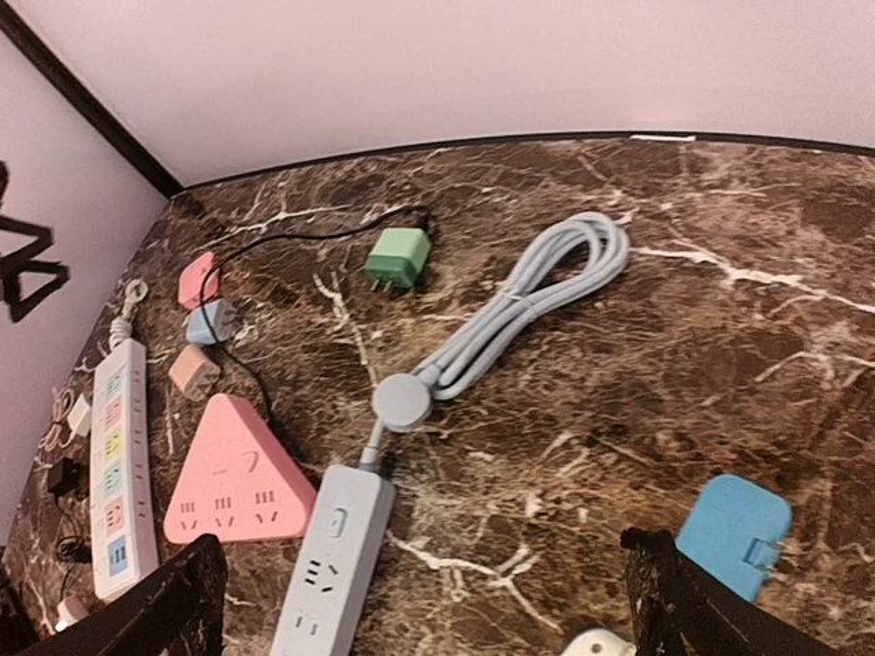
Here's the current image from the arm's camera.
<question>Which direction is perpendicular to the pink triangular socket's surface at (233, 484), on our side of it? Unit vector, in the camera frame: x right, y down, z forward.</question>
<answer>x=-0.32, y=-0.33, z=-0.89</answer>
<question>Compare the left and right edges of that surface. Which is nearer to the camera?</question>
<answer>Right</answer>
